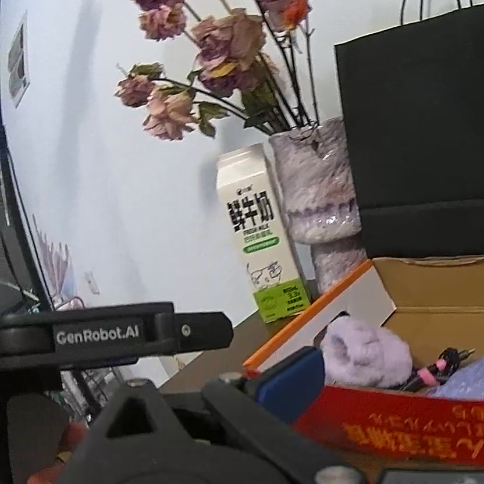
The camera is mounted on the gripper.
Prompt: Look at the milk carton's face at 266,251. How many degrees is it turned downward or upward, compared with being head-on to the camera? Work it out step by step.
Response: Normal (right, down, forward): x=-0.17, y=0.23, z=-0.96
Result: 15 deg down

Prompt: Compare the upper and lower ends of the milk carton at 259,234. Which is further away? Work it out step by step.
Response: Ends: lower 290,316; upper 234,150
Axis, upper to lower (right, down, forward): x=0.35, y=0.93, z=0.14
Result: Lower

